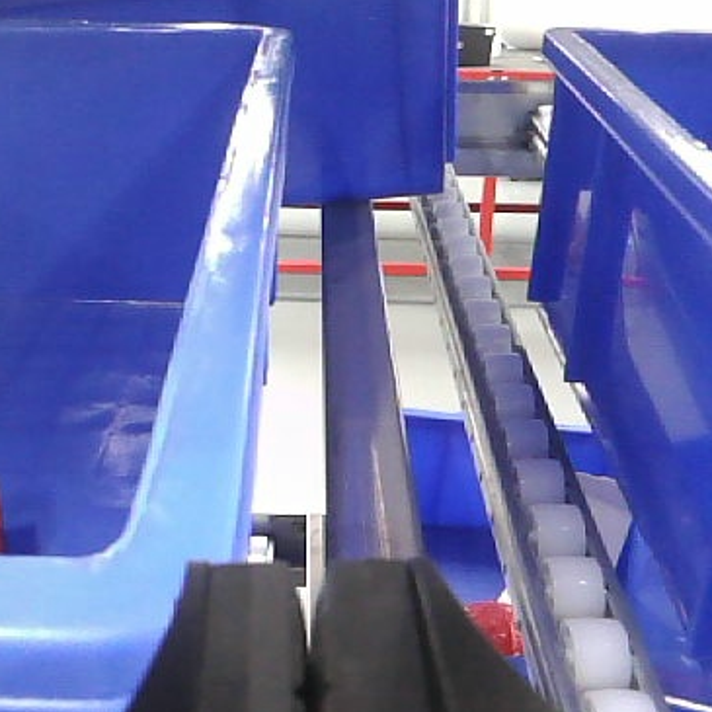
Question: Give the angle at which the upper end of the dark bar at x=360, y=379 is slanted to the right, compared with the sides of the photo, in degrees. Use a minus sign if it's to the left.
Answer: -4

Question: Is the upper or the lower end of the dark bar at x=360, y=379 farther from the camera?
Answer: The upper end

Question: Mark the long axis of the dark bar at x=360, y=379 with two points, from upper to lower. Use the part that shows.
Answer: x=347, y=201 and x=374, y=559

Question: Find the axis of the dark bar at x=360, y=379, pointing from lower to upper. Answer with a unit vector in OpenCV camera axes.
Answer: (-0.03, -0.50, 0.87)

